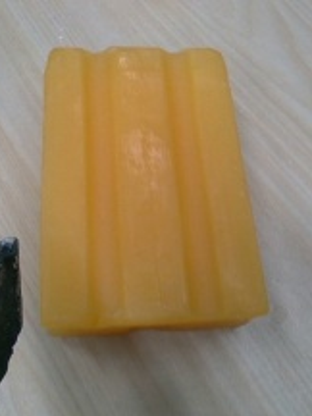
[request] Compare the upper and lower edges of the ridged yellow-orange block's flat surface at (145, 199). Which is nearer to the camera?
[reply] lower
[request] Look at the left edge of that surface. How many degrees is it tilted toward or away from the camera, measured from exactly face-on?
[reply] 6 degrees toward
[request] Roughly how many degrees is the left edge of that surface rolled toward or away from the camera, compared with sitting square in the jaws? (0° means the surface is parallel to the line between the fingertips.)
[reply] 4 degrees toward
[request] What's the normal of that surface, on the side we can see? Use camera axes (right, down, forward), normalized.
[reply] (0.12, -0.39, -0.91)
